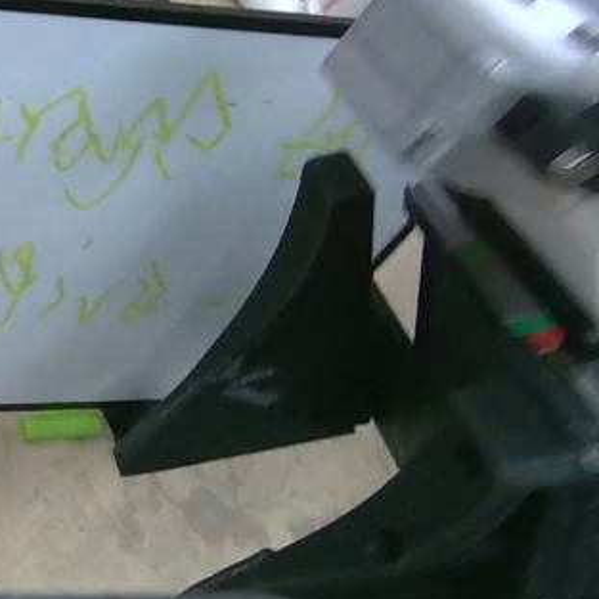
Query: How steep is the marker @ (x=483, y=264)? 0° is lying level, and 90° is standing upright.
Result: 20°
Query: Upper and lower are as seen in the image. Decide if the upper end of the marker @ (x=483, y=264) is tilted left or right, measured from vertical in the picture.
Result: left
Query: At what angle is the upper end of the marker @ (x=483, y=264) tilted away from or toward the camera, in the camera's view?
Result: 40° away
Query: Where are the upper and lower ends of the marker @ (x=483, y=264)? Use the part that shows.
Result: (x=418, y=184) and (x=554, y=352)
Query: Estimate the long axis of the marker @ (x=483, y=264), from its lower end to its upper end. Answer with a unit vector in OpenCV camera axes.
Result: [-0.30, -0.68, 0.67]
